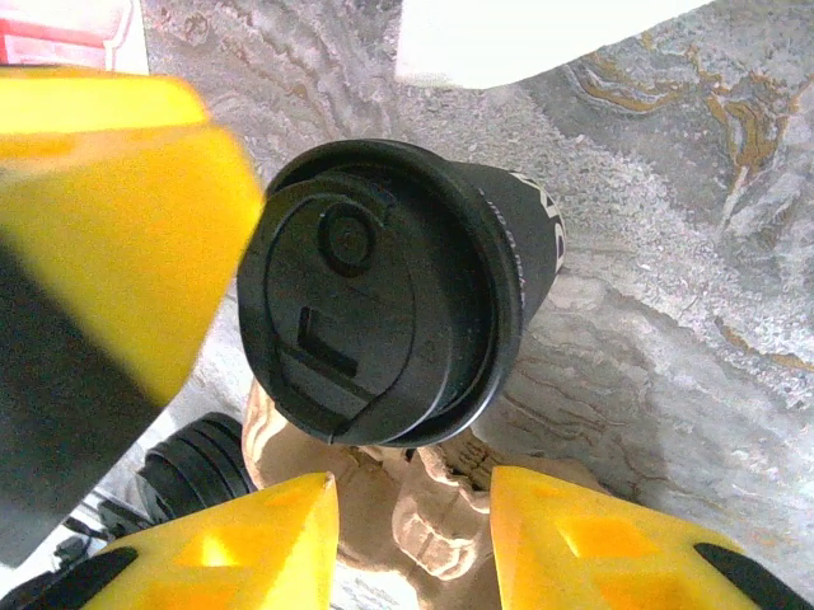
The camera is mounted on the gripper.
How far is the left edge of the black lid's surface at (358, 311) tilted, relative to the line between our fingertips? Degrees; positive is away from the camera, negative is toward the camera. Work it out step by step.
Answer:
Normal (right, down, forward): x=-0.52, y=0.25, z=-0.82
Line between the fingertips: x=1.00, y=-0.02, z=-0.01
Result: 31
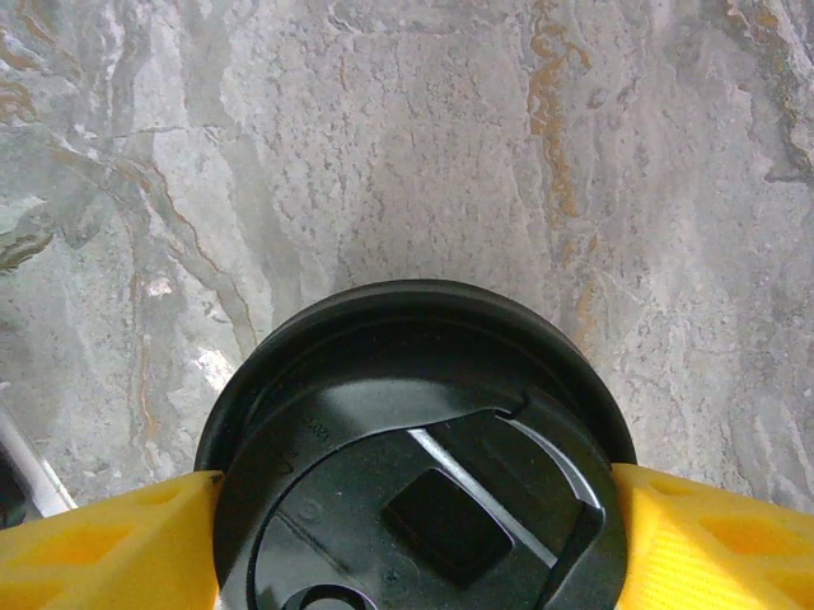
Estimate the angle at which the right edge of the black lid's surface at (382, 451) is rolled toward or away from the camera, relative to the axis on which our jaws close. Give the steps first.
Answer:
Normal (right, down, forward): x=-0.04, y=0.16, z=-0.99
Line between the fingertips: x=1.00, y=-0.02, z=-0.01
Result: toward by 2°
